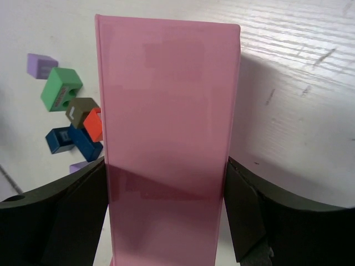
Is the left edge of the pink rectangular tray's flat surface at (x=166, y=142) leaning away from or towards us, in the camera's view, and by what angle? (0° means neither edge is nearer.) 3 deg away.
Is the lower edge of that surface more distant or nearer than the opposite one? More distant.
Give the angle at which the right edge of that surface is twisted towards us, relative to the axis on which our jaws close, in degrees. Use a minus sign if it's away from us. 0
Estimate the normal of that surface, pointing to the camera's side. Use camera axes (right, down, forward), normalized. [0.00, 0.29, -0.96]
